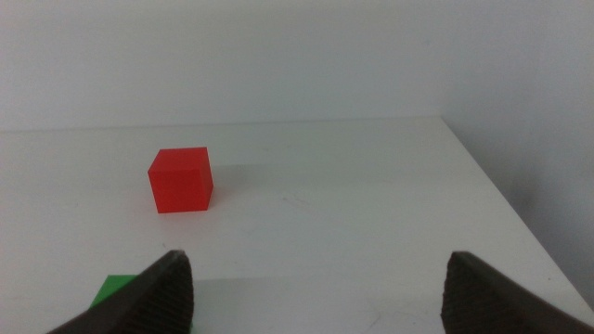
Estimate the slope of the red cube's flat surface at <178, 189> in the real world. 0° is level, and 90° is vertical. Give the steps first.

Normal (right, down, forward): [0.08, 0.48, -0.87]
Up: [0.00, -0.87, -0.49]
Result: 90 deg.

